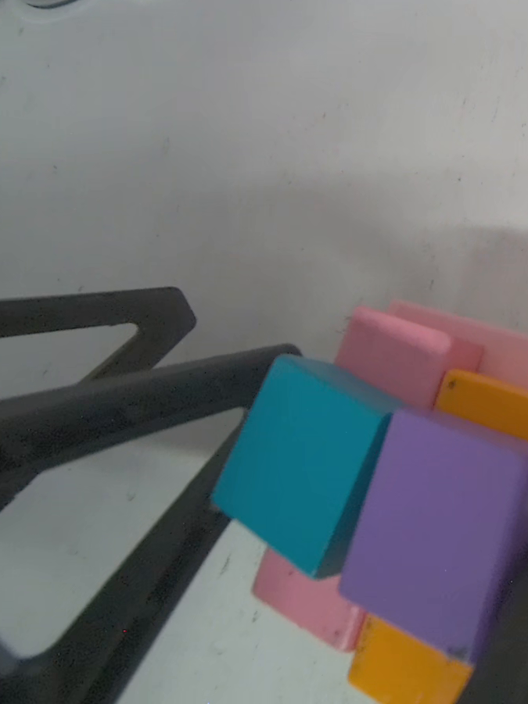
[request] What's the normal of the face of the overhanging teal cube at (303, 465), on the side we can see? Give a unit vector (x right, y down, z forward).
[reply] x=-0.73, y=-0.20, z=-0.65
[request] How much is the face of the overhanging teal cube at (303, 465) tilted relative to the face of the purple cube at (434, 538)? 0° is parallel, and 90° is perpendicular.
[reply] 2°
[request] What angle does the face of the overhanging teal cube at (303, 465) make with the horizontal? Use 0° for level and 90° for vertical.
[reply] 2°
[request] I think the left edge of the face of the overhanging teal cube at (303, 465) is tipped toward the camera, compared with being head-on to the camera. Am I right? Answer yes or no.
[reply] no
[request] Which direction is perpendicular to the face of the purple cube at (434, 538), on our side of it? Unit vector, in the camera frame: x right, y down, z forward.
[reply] x=-0.75, y=-0.19, z=-0.64
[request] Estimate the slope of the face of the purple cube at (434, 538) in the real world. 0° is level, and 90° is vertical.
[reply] 2°
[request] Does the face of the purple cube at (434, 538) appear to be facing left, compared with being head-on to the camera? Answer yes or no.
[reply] yes
